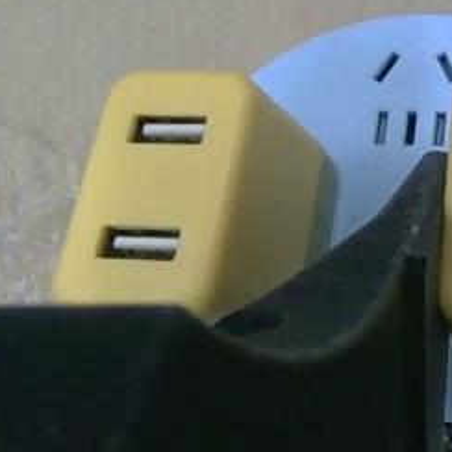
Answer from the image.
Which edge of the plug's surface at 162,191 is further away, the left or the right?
the left edge
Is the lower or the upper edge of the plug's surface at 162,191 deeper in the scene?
the upper edge
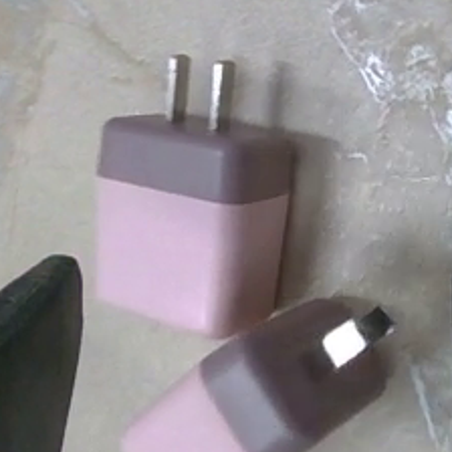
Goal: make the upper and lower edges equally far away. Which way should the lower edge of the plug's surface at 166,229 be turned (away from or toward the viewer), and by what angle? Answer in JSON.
{"turn": "toward", "degrees": 12}
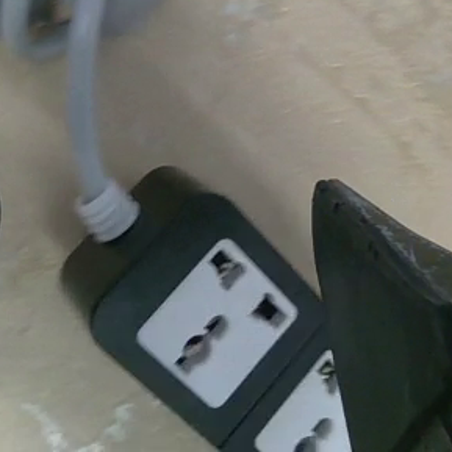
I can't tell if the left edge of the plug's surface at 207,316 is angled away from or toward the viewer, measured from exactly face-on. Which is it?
toward
